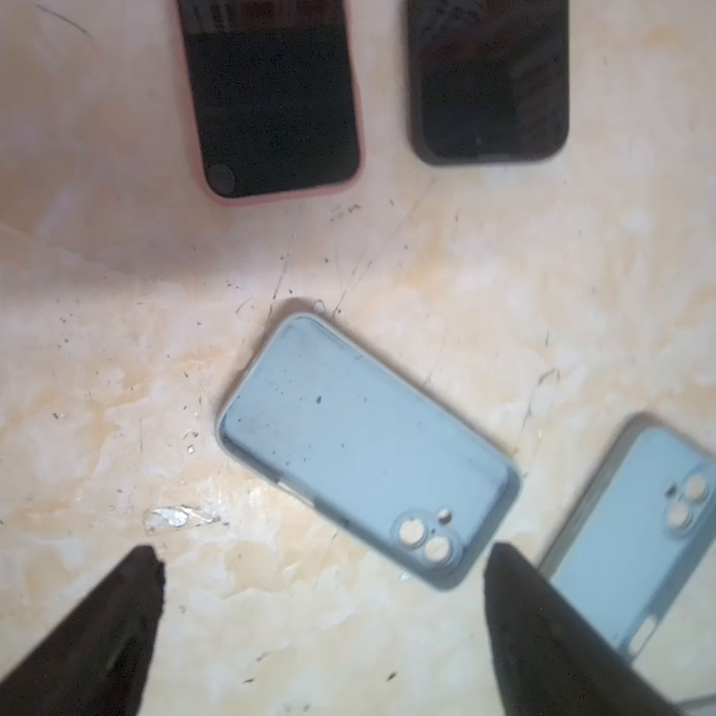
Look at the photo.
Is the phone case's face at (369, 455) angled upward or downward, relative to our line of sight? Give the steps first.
Normal (right, down, forward): x=0.20, y=0.20, z=-0.96
Result: down
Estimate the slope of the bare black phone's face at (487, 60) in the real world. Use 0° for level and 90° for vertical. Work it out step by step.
Normal (right, down, forward): x=0.22, y=0.18, z=-0.96
Up: x=0.19, y=0.19, z=-0.96
Result: 2 deg
